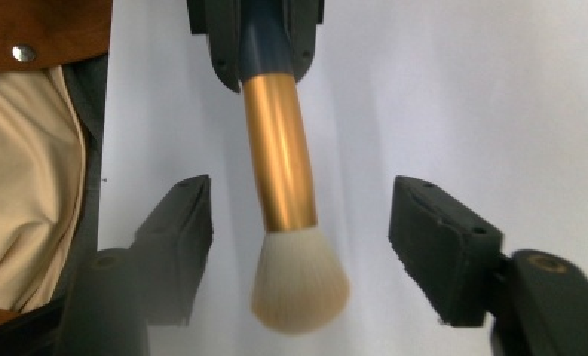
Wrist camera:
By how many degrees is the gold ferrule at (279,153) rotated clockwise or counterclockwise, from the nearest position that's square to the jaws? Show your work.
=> Ends: upper (266,73); lower (291,230)
Axis, lower to upper (right, down, forward): (-0.16, -0.98, 0.09)
Fingers: (-0.07, -0.30, 0.95)
Result: CCW by 10 degrees.
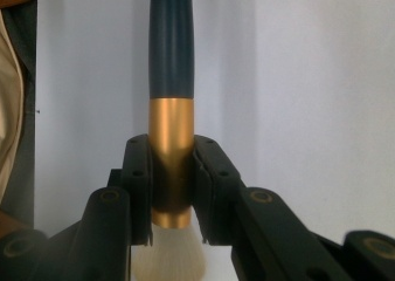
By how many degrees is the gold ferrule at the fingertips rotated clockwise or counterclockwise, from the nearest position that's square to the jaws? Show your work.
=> Ends: upper (174,98); lower (169,228)
Axis, lower to upper (right, down, forward): (0.05, -1.00, -0.09)
Fingers: (-0.19, -0.30, 0.94)
Result: CW by 1 degree.
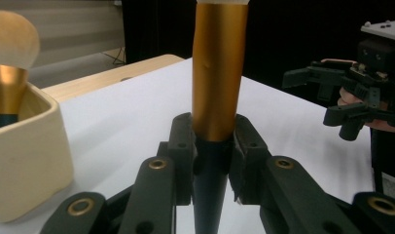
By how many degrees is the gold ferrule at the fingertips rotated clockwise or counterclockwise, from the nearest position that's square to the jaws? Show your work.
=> Ends: lower (211,141); upper (221,4)
Axis, upper to lower (right, down, forward): (-0.04, 0.93, 0.37)
Fingers: (-0.04, -0.32, 0.95)
Result: CW by 1 degree.
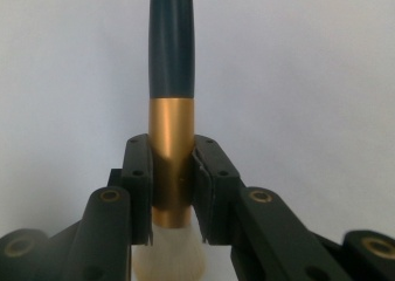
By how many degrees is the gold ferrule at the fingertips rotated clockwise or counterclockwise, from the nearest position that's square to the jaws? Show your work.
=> Ends: upper (172,98); lower (172,228)
Axis, lower to upper (right, down, forward): (0.03, -0.97, -0.25)
Fingers: (-0.19, -0.30, 0.94)
Result: CCW by 2 degrees.
